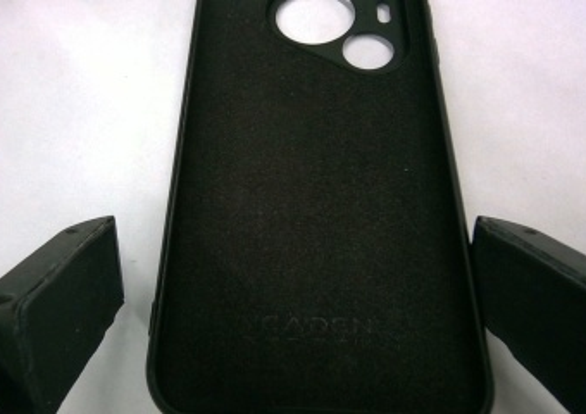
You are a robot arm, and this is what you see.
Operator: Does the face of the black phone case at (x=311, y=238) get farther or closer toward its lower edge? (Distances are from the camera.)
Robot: Closer
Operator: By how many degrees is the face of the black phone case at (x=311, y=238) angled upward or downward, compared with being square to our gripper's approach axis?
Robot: 40° upward
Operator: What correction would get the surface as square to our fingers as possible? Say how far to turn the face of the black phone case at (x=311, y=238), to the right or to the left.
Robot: Turn it 6° to the right
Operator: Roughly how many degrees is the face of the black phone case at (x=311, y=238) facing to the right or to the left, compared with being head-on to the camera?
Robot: 4° to the right
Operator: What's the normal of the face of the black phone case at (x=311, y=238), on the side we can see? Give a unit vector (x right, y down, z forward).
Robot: (0.02, -0.37, -0.93)
